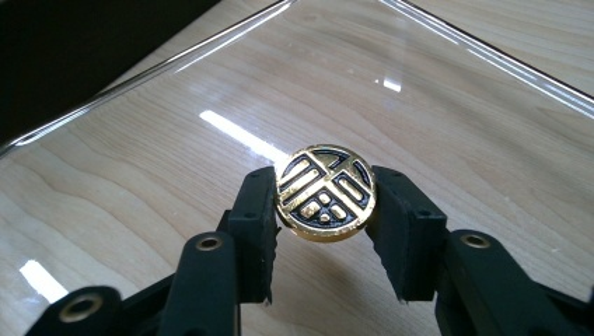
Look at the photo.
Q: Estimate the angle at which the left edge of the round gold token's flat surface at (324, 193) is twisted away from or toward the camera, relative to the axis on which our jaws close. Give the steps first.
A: Normal (right, down, forward): [-0.11, -0.50, -0.86]
Line between the fingertips: [1.00, 0.01, 0.01]
Result: 7° away.
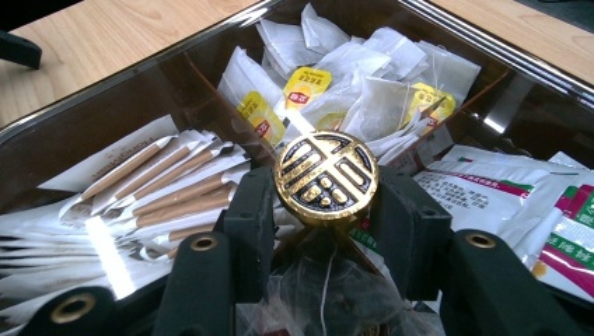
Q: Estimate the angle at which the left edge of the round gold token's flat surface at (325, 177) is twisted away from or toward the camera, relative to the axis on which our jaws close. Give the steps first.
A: Normal (right, down, forward): [-0.11, -0.41, -0.91]
Line between the fingertips: [1.00, 0.01, 0.01]
Result: 7° away.
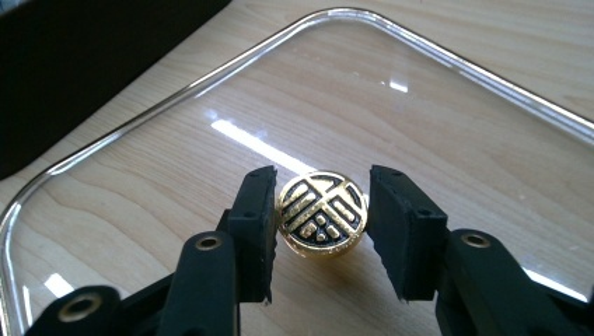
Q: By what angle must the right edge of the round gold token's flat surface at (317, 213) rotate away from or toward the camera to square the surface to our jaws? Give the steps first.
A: Normal (right, down, forward): [-0.16, -0.29, -0.94]
Line between the fingertips: [1.00, 0.01, 0.01]
Result: Turn it 10° away from the camera.
